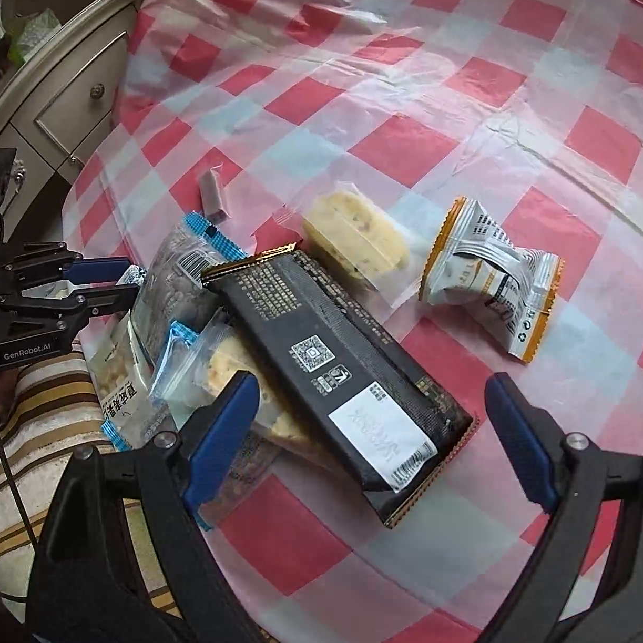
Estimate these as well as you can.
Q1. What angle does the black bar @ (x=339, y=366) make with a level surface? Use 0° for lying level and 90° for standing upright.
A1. 1 degree.

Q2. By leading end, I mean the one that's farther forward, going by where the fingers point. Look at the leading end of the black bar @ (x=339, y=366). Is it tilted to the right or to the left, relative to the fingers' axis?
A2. To the left.

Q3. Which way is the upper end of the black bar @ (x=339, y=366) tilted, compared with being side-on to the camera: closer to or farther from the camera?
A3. Farther from the camera.

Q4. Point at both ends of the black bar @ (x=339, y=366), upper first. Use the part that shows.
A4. (x=240, y=242) and (x=447, y=481)

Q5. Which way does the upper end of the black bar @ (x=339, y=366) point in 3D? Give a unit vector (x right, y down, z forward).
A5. (-0.61, -0.71, 0.37)

